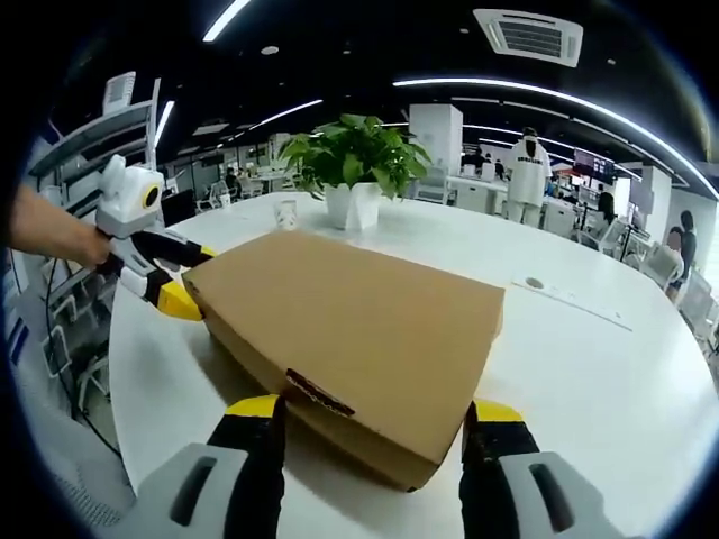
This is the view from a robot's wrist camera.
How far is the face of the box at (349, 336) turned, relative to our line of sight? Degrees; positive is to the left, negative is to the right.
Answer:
5
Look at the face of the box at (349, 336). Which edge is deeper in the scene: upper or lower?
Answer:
the upper edge
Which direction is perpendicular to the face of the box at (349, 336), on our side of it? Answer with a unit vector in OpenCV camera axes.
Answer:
x=-0.03, y=-0.89, z=-0.46
